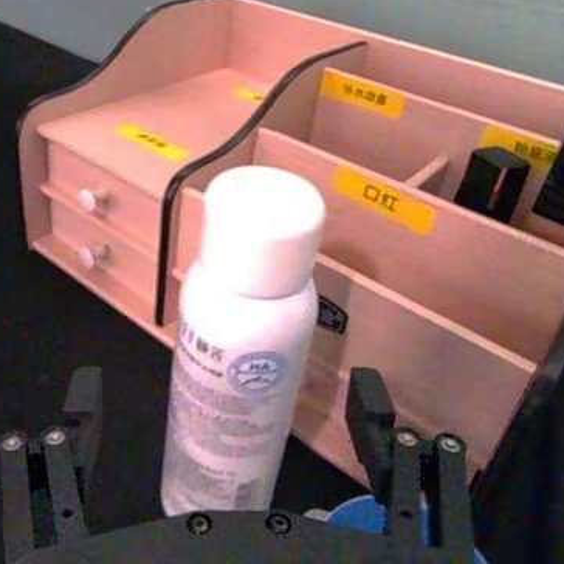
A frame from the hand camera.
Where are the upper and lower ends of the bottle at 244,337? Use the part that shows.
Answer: 273,168 and 212,526
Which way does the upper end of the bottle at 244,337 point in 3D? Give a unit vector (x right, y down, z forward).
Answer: x=0.17, y=-0.83, z=-0.54
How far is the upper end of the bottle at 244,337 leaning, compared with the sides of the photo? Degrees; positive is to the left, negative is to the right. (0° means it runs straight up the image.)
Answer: -10
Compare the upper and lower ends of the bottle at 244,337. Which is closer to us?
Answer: the upper end
